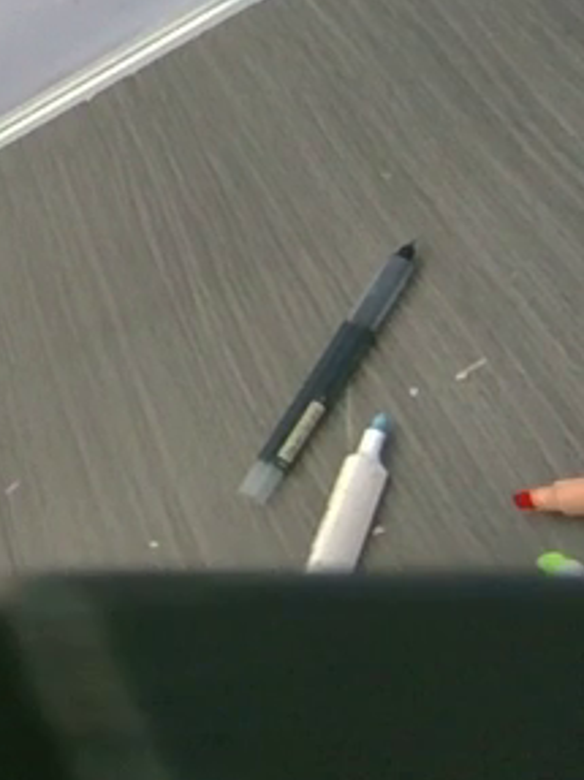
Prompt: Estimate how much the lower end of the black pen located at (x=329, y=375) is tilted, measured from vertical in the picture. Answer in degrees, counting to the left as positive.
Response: 33

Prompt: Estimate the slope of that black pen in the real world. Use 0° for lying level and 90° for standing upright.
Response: 2°

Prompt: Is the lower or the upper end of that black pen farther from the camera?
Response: The upper end

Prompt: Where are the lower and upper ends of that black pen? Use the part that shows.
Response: (x=248, y=498) and (x=415, y=246)

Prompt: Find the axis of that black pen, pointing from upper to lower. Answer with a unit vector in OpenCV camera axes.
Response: (-0.45, 0.81, -0.37)

